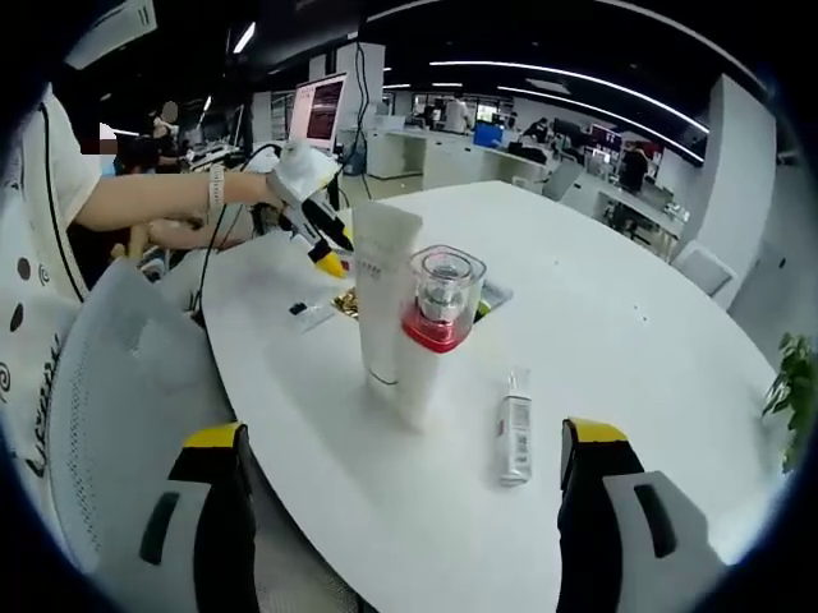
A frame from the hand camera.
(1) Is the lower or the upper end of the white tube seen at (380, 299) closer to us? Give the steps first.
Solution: Ends: upper (385, 202); lower (377, 396)
Axis, lower to upper (right, down, forward): x=0.10, y=-0.80, z=-0.60
Result: upper
